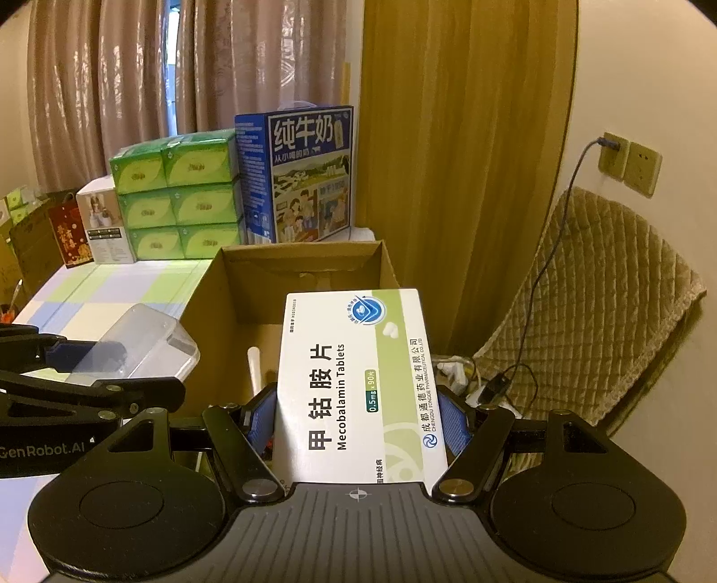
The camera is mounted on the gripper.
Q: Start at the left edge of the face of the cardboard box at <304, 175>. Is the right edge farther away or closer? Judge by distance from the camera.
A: farther away
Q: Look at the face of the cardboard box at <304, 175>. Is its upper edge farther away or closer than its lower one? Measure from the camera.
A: closer
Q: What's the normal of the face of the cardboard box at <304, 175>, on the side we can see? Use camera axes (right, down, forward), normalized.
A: [0.78, 0.37, -0.50]
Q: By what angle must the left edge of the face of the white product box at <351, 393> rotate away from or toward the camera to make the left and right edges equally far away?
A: turn it 3 degrees toward the camera
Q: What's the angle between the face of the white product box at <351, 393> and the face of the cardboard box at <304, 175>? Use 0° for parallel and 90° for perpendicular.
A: 83 degrees
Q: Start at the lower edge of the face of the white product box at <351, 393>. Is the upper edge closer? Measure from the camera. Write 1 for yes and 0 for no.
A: 0
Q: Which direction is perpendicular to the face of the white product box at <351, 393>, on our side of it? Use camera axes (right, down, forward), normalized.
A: [-0.03, -0.66, -0.75]
